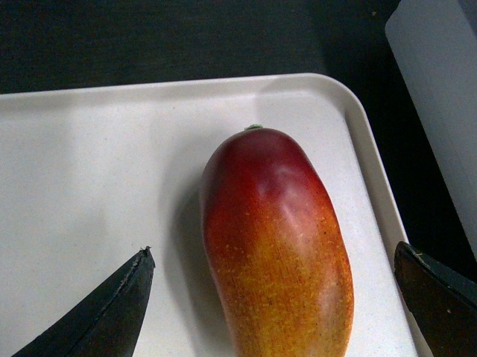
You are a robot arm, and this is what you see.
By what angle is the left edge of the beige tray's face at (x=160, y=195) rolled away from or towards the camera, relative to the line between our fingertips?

7 degrees towards the camera.

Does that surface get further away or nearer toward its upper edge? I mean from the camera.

Further away.

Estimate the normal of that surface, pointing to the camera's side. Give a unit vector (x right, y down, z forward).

(0.08, -0.32, -0.94)

